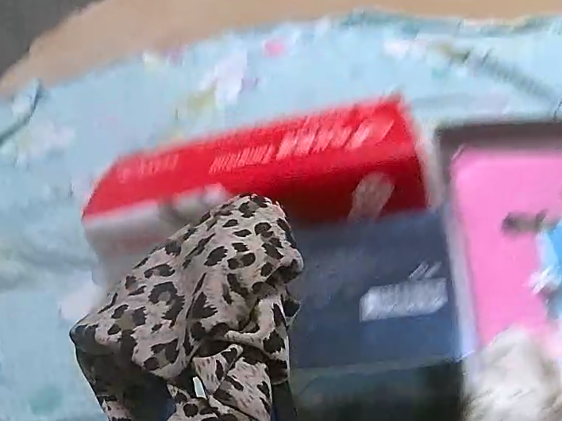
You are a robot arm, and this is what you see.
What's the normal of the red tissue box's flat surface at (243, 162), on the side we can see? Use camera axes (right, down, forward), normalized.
x=-0.26, y=-0.76, z=-0.59
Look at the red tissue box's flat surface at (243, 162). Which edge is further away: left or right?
Left.
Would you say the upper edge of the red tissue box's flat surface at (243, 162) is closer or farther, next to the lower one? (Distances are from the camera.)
Farther.
